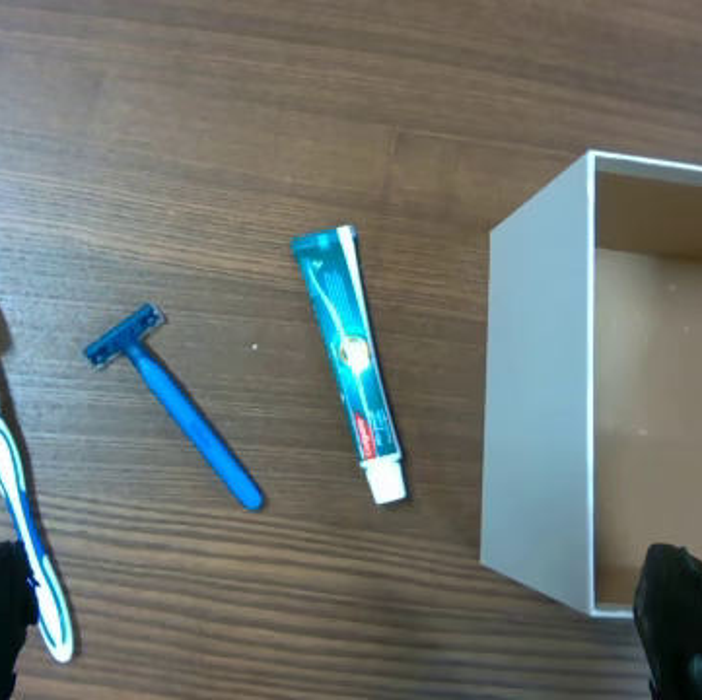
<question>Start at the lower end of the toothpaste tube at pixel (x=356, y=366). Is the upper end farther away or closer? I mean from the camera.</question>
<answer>farther away</answer>
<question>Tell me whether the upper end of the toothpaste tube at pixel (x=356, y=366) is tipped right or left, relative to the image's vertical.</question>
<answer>left</answer>
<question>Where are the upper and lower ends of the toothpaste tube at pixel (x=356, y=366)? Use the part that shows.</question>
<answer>(x=320, y=232) and (x=391, y=501)</answer>
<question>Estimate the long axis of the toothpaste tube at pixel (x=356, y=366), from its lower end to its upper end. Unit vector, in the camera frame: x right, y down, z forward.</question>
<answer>x=-0.25, y=-0.95, z=0.20</answer>
